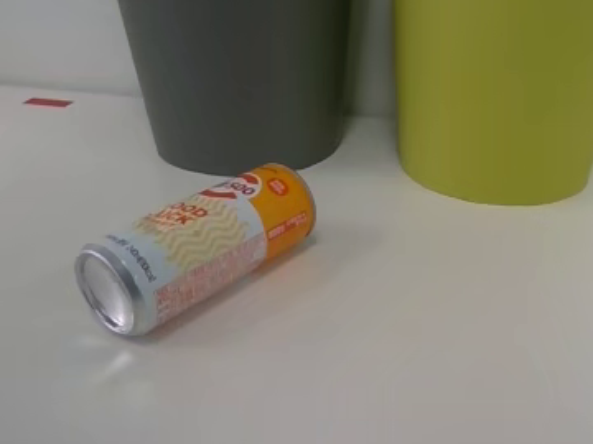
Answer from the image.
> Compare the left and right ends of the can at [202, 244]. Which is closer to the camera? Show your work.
Ends: right [307, 186]; left [90, 306]
Axis, left to right (right, down, forward): x=0.64, y=-0.39, z=0.66
Result: The left end
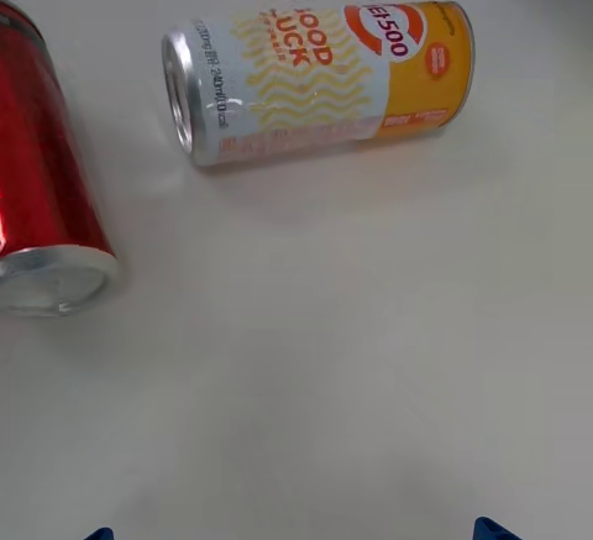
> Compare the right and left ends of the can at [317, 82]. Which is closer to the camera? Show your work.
Ends: right [473, 63]; left [169, 100]
Axis, left to right (right, down, forward): x=0.92, y=-0.21, z=0.33
Result: The left end
